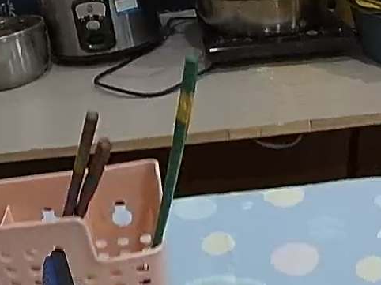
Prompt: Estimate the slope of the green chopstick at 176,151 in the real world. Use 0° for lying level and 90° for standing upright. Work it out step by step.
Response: Ends: upper 193,55; lower 155,246
Axis, lower to upper (right, down, forward): [0.17, -0.81, -0.56]
Up: [-0.11, -0.88, -0.46]
Result: 72°

